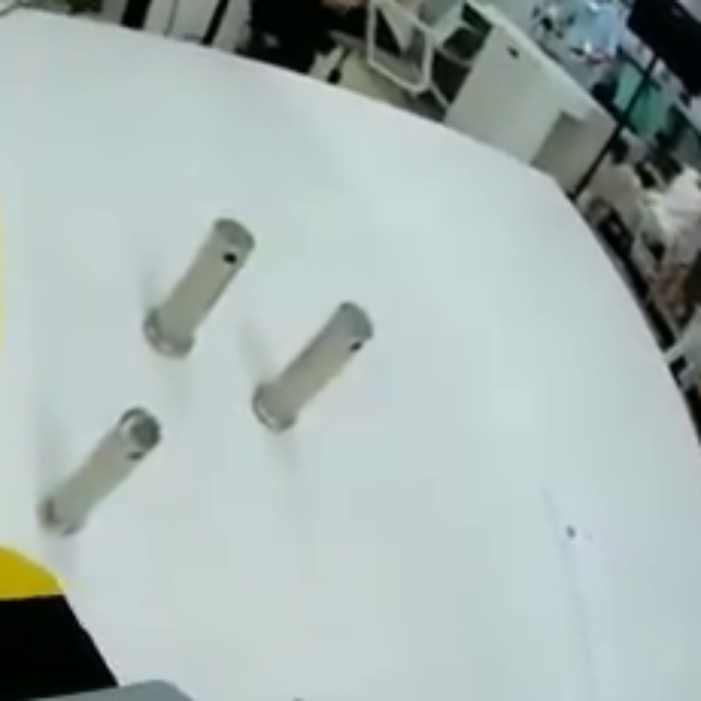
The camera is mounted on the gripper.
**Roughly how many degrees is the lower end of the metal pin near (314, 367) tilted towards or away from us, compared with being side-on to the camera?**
34° away.

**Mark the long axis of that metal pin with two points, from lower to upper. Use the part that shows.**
(262, 418) and (364, 313)

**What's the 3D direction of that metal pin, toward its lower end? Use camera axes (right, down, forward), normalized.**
[-0.63, 0.59, 0.51]

